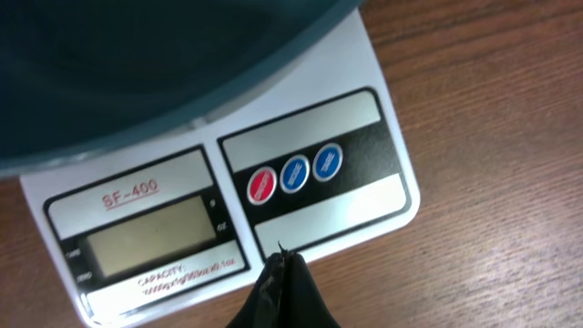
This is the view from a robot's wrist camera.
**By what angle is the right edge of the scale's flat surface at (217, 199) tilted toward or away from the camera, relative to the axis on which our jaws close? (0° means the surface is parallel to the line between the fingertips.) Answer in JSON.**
{"direction": "away", "degrees": 4}

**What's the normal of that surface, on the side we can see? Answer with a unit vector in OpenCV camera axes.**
(0.07, 0.07, -1.00)

